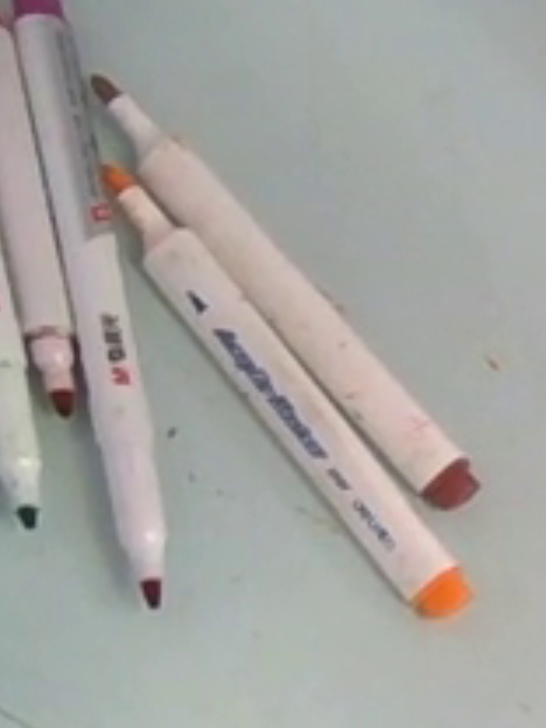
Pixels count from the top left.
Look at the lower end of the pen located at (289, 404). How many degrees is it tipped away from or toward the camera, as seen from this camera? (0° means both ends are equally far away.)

17 deg toward

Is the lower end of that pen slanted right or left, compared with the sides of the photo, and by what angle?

38 deg right

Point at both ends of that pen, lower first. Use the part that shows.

(453, 612) and (102, 168)

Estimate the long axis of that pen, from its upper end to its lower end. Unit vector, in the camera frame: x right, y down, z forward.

x=0.55, y=0.78, z=-0.31

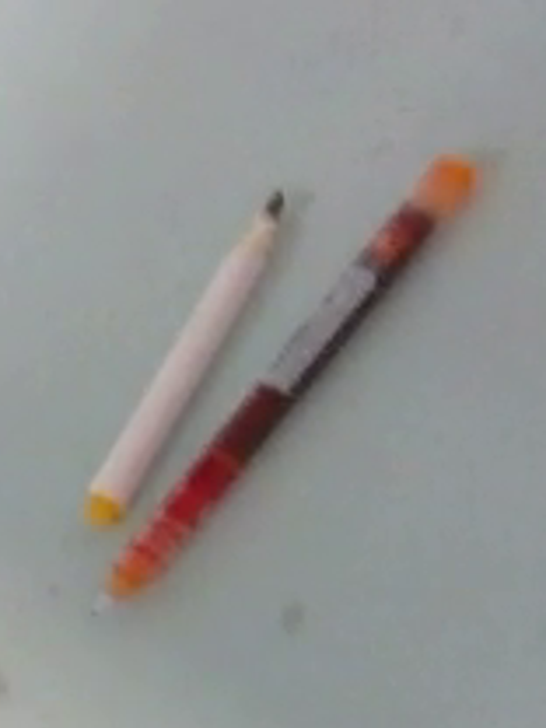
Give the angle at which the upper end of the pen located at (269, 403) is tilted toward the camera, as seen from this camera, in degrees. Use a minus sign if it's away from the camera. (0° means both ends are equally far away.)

-14

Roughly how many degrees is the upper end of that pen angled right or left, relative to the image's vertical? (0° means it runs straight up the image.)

39 deg right

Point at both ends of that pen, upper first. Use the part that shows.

(464, 159) and (105, 610)

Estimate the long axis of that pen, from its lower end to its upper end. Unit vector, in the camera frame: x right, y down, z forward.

x=0.53, y=-0.81, z=0.25

